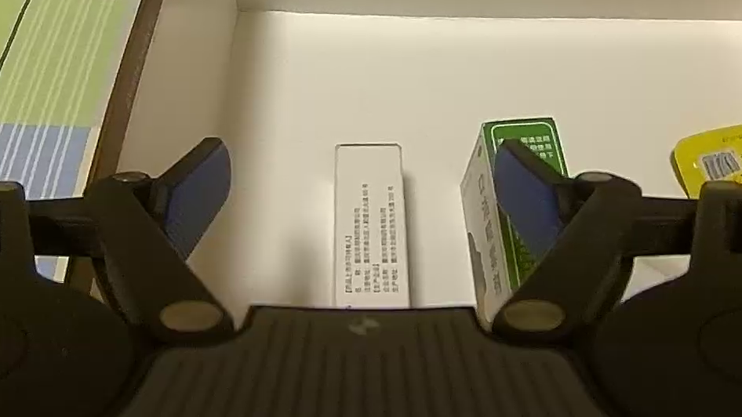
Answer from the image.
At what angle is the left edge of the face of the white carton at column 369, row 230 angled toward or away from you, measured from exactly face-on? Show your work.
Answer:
Normal (right, down, forward): (0.02, -0.40, -0.92)
Result: 1 deg toward me.
